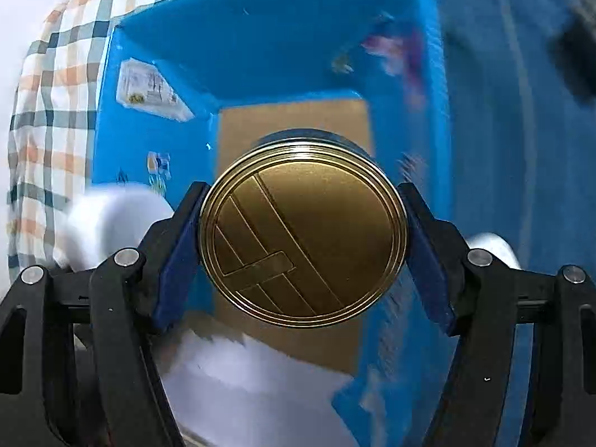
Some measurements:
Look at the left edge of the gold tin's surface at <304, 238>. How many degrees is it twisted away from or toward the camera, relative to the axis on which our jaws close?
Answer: 1° away from the camera
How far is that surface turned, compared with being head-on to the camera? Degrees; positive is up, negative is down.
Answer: -23
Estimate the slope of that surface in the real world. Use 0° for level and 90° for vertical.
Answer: 27°
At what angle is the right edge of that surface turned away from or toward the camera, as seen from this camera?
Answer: 1° toward the camera
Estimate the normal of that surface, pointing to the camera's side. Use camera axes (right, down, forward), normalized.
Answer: x=-0.03, y=0.35, z=-0.94
